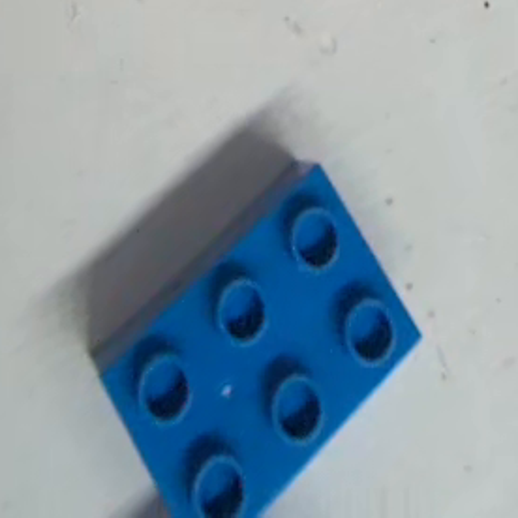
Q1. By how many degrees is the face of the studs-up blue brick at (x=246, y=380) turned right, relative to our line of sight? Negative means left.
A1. 11

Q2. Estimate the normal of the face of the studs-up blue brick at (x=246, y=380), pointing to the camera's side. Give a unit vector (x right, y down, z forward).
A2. (0.19, 0.04, -0.98)

